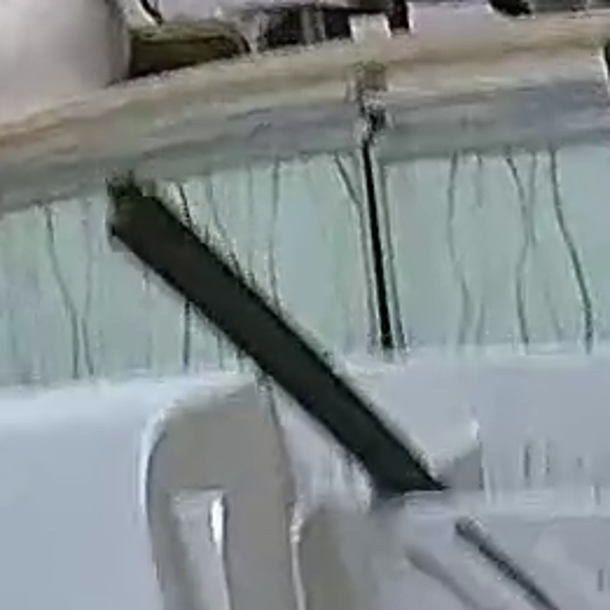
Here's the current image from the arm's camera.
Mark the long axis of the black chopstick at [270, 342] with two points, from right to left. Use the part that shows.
[428, 501] and [106, 190]

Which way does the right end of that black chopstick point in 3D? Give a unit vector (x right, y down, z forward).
x=0.64, y=0.69, z=0.34

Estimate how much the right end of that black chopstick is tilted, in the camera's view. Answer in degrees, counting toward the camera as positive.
-20

